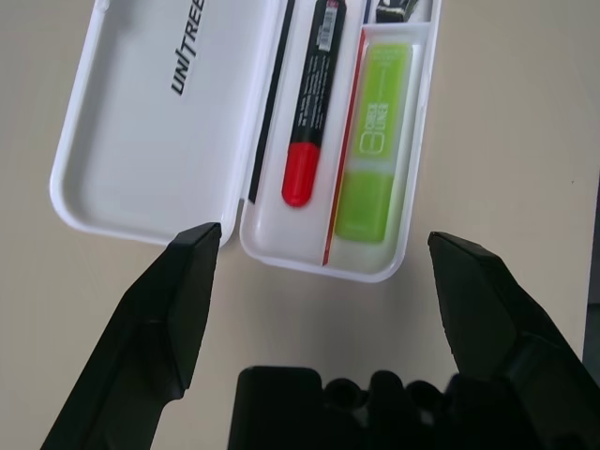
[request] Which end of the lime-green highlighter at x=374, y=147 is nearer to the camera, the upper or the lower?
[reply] The lower end
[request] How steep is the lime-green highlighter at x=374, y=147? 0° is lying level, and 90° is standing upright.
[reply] 1 degree
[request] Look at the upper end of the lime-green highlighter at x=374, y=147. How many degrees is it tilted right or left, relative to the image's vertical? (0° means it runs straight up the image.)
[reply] Right by 9 degrees
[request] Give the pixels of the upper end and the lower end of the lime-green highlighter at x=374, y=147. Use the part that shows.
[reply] x=392, y=42 and x=358, y=241
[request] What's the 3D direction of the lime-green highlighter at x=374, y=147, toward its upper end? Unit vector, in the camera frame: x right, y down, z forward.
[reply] x=0.18, y=-0.98, z=0.10
